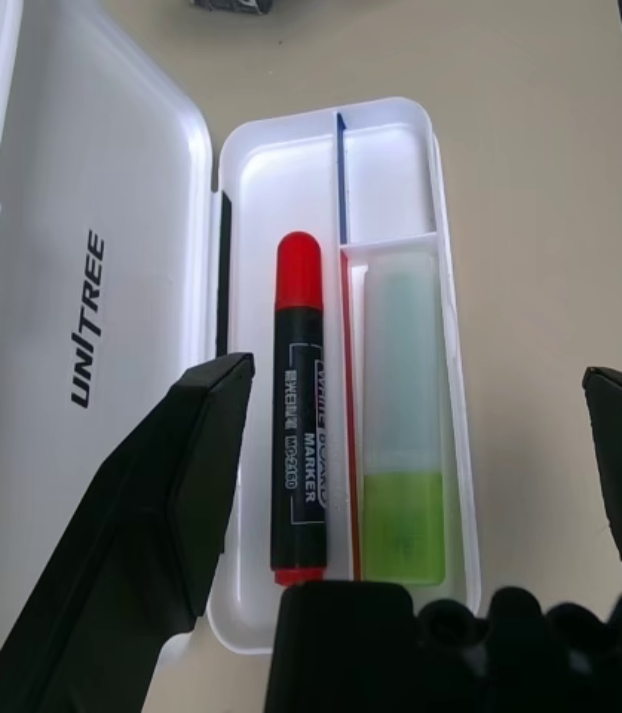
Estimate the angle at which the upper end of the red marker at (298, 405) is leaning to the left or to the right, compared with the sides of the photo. 0°
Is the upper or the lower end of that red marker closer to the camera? lower
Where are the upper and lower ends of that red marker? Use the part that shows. (297, 233) and (299, 585)
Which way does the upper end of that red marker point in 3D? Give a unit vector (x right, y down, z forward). [-0.01, -0.95, 0.31]
